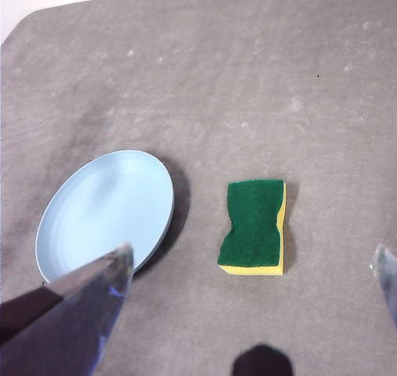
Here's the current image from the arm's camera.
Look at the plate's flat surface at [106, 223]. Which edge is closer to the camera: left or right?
The right edge
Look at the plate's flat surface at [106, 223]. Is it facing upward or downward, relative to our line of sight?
Up
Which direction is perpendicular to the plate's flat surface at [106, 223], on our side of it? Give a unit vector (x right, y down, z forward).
x=-0.43, y=-0.48, z=-0.77
